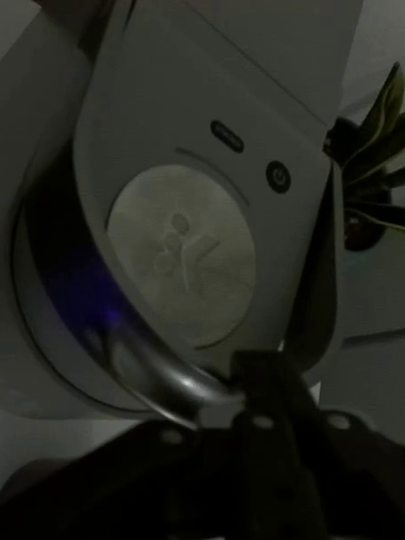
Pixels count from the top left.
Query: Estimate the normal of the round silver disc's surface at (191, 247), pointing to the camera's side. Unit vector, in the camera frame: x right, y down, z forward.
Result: (0.56, -0.20, -0.80)
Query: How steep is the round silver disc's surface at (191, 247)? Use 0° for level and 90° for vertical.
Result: 5°
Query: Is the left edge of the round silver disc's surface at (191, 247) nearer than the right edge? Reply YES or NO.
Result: YES
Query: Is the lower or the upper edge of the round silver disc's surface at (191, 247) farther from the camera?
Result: the upper edge
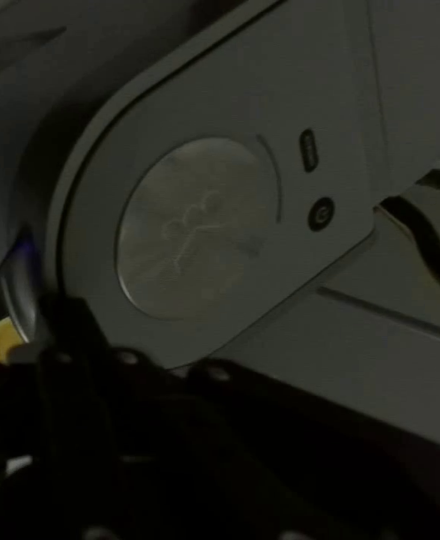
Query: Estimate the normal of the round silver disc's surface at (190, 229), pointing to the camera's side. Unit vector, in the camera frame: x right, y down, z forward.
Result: (0.66, 0.32, -0.67)
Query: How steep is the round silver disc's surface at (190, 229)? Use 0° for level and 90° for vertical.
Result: 3°
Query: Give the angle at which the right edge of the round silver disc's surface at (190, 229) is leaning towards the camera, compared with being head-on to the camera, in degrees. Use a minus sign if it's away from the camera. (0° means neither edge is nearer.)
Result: -41
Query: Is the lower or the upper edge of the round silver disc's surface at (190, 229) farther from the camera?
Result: the lower edge
